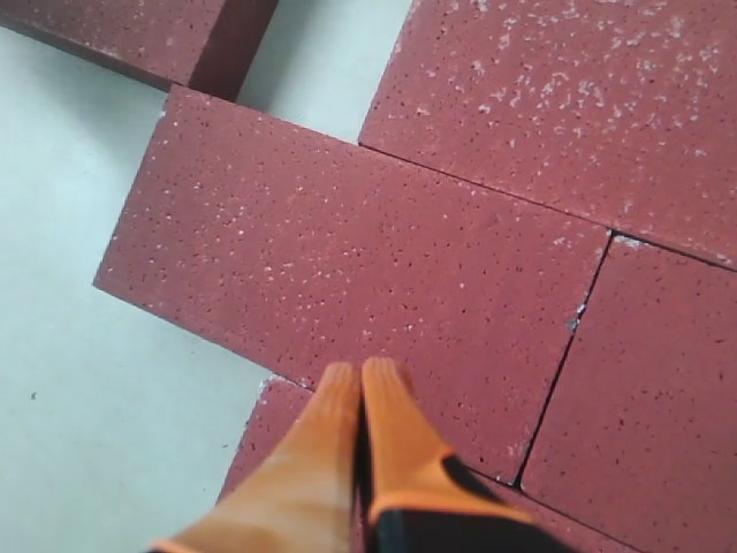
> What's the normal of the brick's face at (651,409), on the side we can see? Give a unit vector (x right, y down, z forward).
[-0.26, -0.08, -0.96]
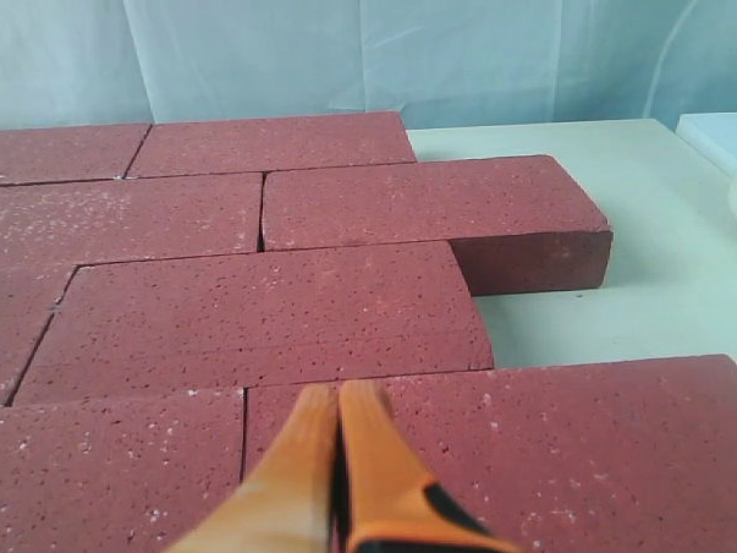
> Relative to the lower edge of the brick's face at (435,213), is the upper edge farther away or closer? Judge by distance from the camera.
farther away
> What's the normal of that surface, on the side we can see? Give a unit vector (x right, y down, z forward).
[-0.01, -0.81, -0.59]
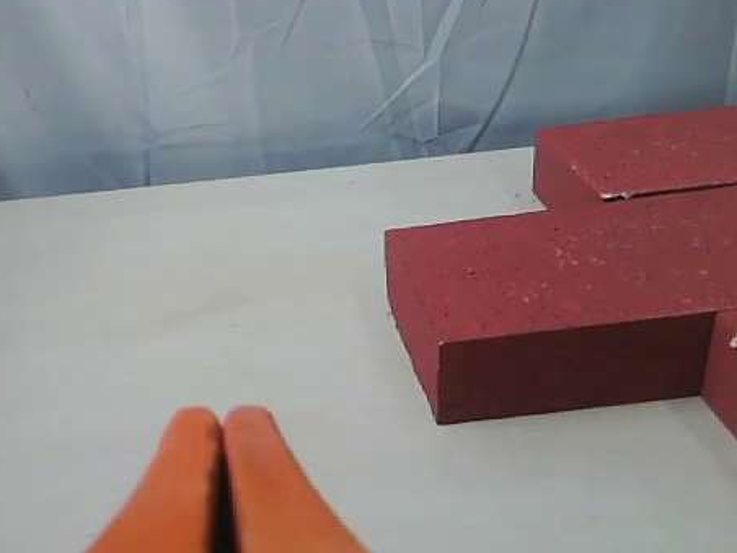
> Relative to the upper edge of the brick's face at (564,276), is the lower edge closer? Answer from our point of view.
yes
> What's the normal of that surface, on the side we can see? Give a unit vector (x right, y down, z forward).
[-0.03, -0.86, -0.51]
